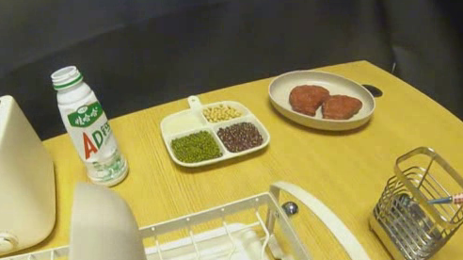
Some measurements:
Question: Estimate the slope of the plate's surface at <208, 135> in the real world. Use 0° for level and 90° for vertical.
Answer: 4 degrees

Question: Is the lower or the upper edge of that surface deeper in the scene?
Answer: Upper

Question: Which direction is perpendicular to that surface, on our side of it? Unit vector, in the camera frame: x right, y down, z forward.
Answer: [-0.07, -0.82, -0.56]

